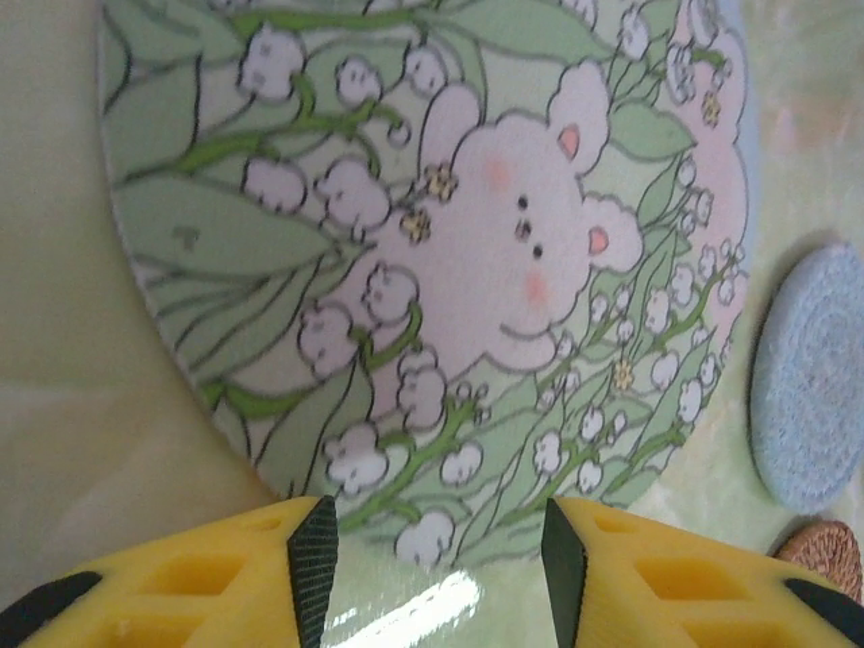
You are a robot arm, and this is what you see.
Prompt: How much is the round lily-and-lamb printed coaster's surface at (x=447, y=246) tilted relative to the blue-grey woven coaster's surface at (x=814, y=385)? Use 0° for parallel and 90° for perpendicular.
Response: 1 degree.

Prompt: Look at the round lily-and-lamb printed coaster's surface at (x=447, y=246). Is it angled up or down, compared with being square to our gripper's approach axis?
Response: Up.

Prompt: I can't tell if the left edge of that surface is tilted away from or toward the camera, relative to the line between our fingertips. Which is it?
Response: Toward.

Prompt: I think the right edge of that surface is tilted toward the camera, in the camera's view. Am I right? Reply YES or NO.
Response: NO

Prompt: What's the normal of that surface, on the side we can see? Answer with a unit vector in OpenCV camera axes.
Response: (0.55, 0.07, -0.83)

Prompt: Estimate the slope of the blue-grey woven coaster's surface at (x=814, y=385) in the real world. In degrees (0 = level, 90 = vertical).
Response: 1 degree.

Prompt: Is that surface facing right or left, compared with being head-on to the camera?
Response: Right.

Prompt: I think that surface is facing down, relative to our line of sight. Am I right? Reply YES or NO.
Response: YES

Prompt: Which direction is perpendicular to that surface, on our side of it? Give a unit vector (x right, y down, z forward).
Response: (0.55, 0.08, -0.83)

